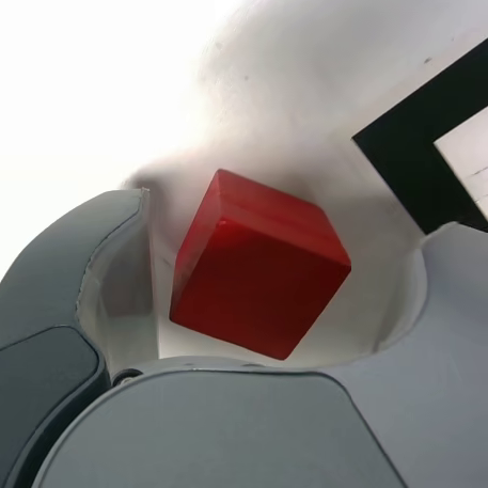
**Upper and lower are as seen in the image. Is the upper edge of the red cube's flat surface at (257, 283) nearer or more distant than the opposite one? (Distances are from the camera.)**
nearer

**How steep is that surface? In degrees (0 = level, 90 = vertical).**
2 degrees

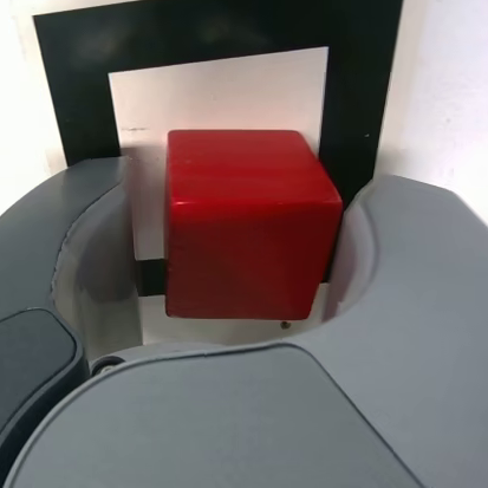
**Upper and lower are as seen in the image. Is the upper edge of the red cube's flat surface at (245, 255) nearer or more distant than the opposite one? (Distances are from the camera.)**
nearer

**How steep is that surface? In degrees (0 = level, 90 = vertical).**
1 degree

